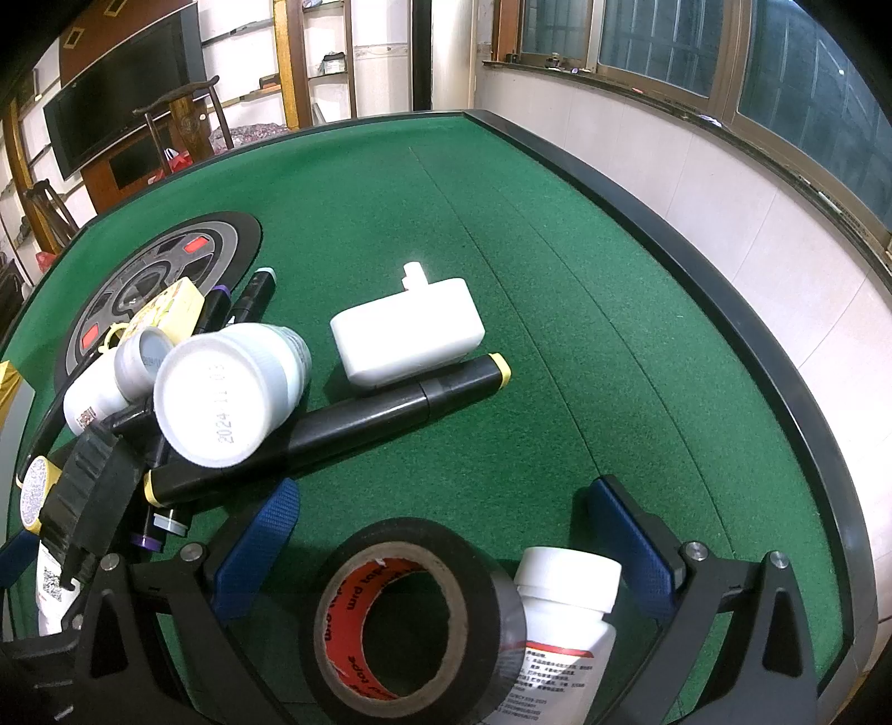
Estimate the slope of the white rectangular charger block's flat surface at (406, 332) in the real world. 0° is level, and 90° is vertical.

22 degrees

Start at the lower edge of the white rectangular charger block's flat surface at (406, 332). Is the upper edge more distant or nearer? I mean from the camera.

more distant

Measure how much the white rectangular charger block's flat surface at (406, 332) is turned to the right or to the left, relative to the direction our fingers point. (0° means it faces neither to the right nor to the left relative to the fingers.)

7 degrees to the right

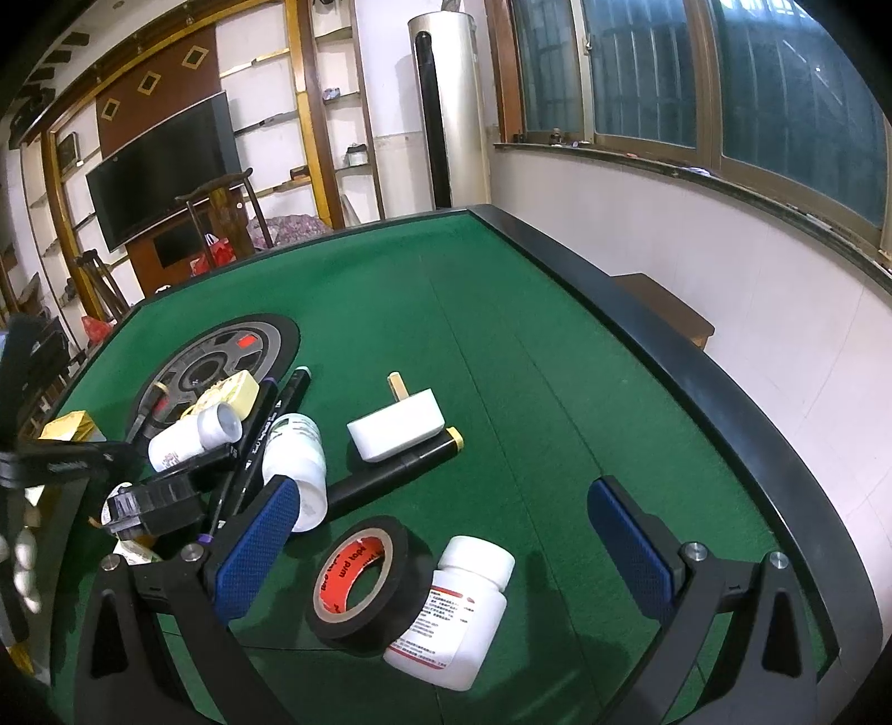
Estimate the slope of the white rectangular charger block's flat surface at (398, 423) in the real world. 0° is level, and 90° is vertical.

8 degrees

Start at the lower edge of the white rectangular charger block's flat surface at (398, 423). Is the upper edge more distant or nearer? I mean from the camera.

more distant

